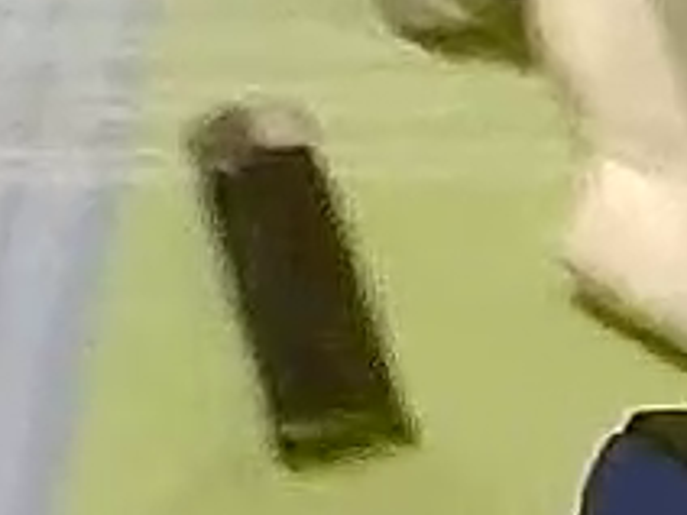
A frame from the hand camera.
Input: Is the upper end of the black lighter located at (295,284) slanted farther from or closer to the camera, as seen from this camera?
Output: farther
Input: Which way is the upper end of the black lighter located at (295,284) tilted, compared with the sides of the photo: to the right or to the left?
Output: left
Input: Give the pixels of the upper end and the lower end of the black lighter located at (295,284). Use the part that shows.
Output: (238,100) and (351,468)
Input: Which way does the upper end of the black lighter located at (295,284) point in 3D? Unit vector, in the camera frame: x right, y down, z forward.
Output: (-0.24, -0.70, 0.67)
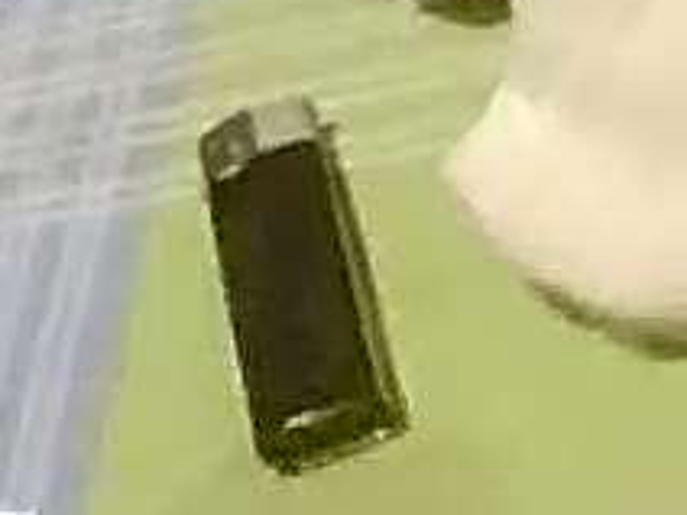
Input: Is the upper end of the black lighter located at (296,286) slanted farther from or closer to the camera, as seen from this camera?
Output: farther
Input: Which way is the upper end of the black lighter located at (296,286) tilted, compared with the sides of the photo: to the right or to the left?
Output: left
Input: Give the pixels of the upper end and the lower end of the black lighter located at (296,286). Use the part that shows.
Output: (257,106) and (337,466)
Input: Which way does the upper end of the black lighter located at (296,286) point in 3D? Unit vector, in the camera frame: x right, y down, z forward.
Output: (-0.16, -0.66, 0.73)
